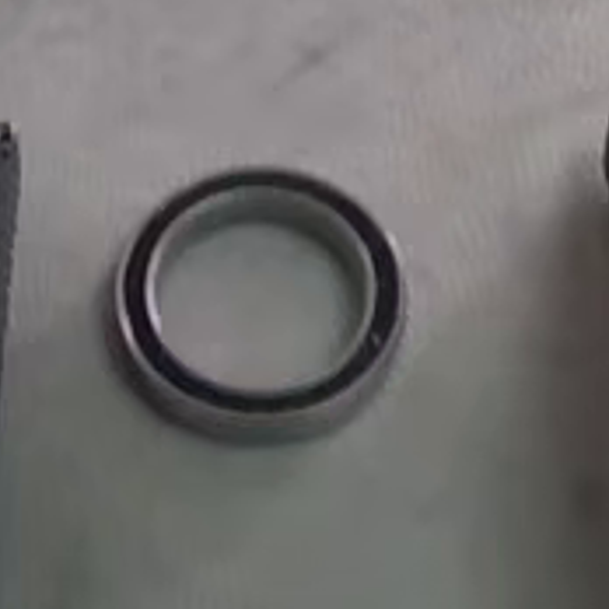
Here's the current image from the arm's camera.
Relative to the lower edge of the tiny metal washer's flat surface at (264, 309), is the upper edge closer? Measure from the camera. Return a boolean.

false

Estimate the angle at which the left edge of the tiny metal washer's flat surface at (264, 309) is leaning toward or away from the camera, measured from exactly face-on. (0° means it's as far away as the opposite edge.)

1 deg toward

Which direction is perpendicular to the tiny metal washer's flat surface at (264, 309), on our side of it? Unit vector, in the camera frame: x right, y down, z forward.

x=0.04, y=-0.47, z=-0.88

